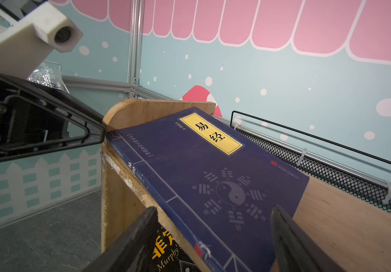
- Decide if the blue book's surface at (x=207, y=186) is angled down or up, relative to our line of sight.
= up
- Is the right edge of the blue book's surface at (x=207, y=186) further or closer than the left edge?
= further
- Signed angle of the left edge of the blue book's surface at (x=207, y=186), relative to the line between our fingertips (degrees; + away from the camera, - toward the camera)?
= -9
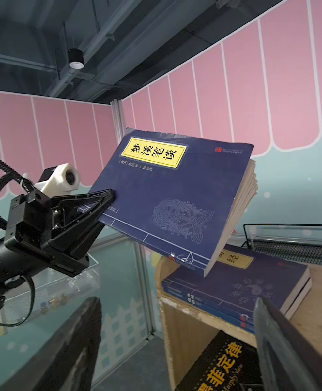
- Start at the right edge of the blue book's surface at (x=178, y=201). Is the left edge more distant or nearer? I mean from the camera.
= more distant
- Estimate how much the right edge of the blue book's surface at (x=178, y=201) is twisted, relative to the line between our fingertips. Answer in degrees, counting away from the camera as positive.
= -21
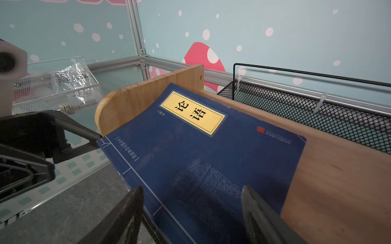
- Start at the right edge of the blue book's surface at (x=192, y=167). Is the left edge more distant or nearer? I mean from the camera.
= more distant
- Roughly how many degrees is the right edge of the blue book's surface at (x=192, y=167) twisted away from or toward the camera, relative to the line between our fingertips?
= toward by 8 degrees
